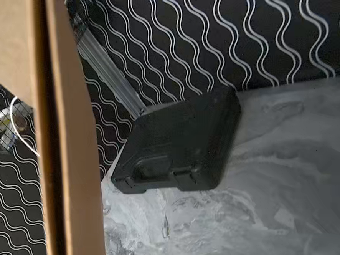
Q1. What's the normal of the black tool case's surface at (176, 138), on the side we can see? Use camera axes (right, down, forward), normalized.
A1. x=-0.51, y=-0.65, z=-0.56

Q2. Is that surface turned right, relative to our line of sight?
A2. no

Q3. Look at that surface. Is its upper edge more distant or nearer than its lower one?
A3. more distant

